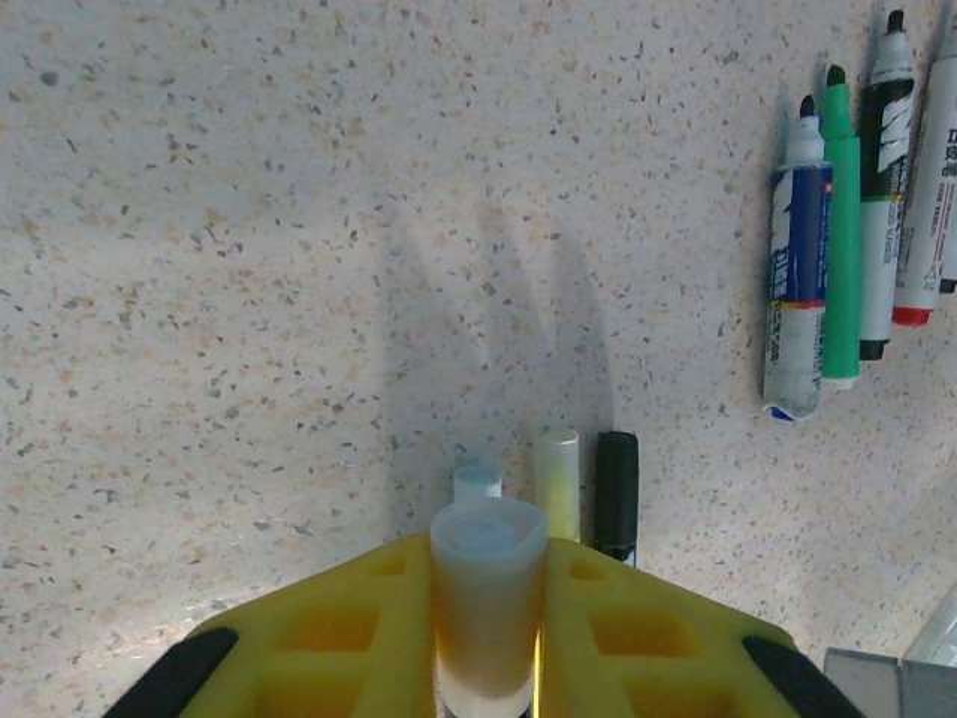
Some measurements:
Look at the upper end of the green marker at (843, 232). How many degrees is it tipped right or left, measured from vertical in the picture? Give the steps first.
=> Ends: upper (841, 64); lower (844, 388)
Result: 0°
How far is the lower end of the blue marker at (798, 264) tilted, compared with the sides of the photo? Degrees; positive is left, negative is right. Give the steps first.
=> Ends: lower (788, 419); upper (807, 96)
Result: 3
